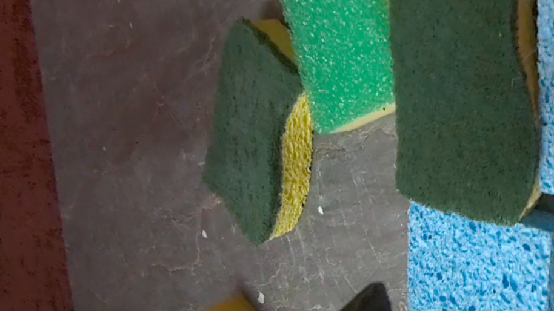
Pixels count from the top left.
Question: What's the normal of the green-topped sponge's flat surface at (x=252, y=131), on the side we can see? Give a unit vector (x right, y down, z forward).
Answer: [-0.88, 0.17, -0.44]

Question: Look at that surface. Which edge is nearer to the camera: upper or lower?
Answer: Upper

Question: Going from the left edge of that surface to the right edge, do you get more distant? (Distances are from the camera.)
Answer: No

